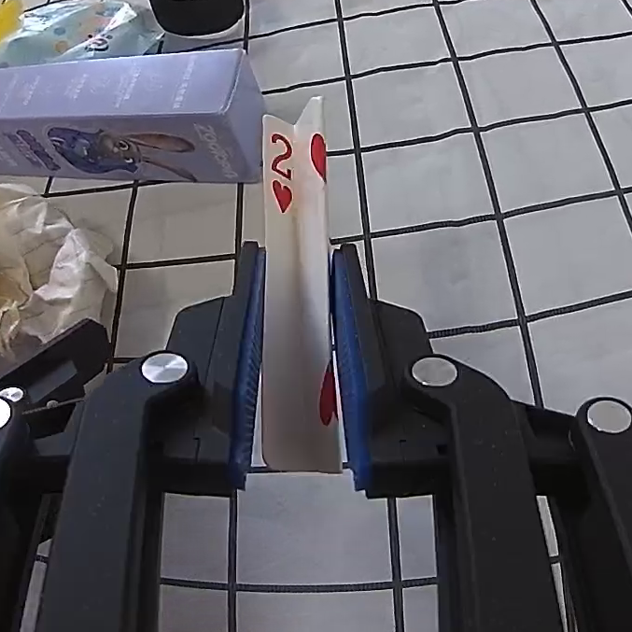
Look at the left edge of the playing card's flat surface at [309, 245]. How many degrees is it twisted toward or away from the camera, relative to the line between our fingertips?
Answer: toward by 2°
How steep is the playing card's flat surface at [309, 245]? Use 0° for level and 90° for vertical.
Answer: 22°
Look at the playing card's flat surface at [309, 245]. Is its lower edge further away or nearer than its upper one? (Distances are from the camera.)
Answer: nearer
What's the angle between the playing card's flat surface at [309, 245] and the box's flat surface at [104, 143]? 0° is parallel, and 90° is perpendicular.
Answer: 75°
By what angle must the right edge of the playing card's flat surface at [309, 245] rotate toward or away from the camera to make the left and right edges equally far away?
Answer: turn it toward the camera by 3°
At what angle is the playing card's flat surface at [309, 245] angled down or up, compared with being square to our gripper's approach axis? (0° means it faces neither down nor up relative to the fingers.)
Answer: up by 39°
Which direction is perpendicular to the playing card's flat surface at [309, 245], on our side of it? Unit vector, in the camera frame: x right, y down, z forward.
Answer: [0.06, -0.07, -1.00]
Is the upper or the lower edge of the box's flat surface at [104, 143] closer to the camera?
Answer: upper
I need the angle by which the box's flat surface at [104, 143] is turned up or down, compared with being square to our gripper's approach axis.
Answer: down by 36°
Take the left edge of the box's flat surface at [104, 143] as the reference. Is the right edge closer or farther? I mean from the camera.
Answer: closer
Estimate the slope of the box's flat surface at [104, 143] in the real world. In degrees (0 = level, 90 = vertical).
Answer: 89°
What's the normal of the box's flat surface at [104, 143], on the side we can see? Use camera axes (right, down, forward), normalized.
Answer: [-0.14, 0.93, -0.34]
